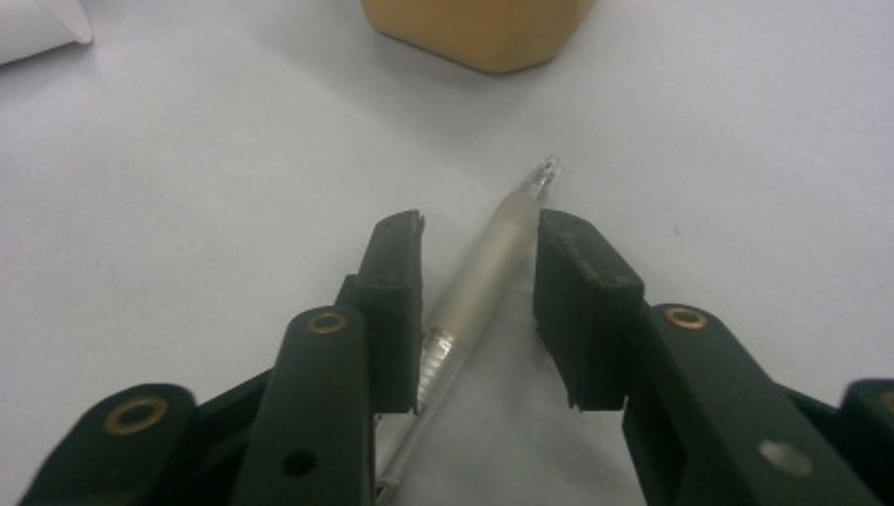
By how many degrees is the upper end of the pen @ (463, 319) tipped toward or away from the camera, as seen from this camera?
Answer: Away by 16°
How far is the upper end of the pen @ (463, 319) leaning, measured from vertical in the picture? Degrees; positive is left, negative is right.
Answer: -28
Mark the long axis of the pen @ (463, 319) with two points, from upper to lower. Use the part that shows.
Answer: (551, 155) and (367, 498)
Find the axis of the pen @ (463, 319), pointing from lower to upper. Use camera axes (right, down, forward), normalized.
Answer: (0.47, -0.81, 0.34)
